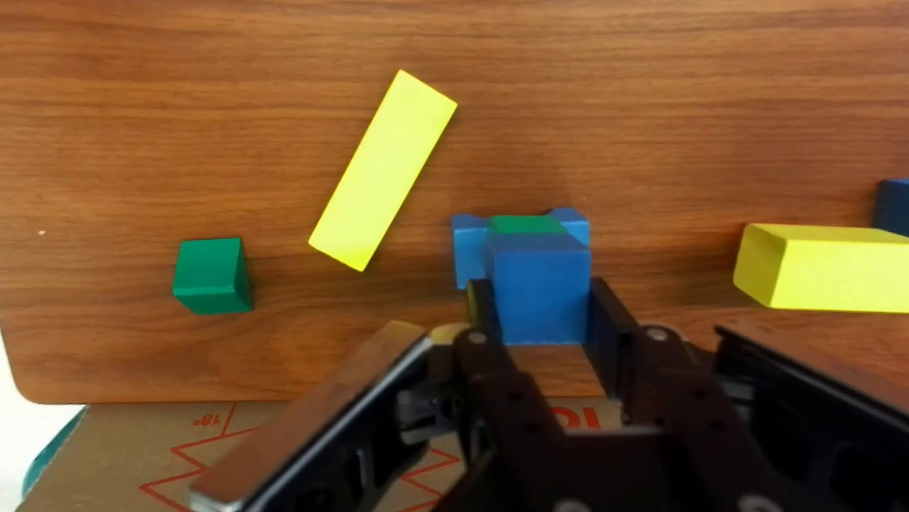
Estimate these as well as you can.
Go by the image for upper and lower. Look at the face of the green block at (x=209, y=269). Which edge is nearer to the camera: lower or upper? the lower edge
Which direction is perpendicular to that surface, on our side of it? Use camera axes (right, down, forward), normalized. x=-0.03, y=-0.49, z=-0.87
